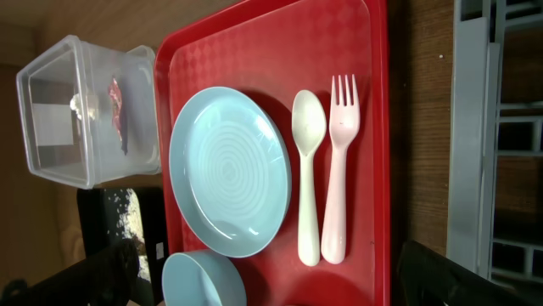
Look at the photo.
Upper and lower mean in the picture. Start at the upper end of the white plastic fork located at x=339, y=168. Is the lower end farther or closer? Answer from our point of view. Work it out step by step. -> Ends: lower x=329, y=262; upper x=349, y=75
Axis, upper to lower (right, down, forward): (-0.06, 0.98, 0.17)
Result: Farther.
